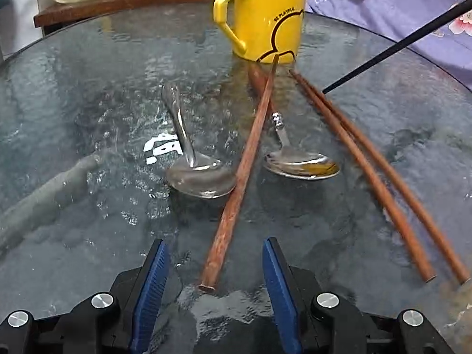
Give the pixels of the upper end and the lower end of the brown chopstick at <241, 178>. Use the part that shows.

<275, 65> and <205, 291>

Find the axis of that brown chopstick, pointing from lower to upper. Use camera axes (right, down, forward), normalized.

x=0.22, y=-0.67, z=0.71

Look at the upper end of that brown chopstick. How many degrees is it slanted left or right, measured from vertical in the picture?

Right by 17 degrees

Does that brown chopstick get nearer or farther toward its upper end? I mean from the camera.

Farther

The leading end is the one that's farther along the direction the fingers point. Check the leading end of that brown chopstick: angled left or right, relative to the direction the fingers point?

Right

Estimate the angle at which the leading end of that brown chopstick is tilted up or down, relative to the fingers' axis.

Up by 28 degrees

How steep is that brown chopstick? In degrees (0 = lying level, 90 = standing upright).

1 degree

